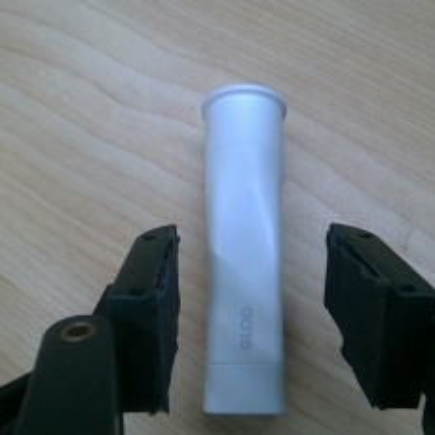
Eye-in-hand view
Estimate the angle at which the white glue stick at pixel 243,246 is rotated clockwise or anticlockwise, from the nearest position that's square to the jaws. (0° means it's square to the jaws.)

0°.

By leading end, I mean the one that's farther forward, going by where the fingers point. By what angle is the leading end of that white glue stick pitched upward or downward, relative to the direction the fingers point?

Up by 56°.

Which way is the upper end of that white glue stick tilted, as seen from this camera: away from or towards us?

Away.

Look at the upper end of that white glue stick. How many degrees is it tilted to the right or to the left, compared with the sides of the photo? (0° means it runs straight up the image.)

Left by 1°.

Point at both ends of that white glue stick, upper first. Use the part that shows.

240,84 and 246,413

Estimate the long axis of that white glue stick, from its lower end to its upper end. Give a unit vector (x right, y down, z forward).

(0.00, -0.95, 0.30)

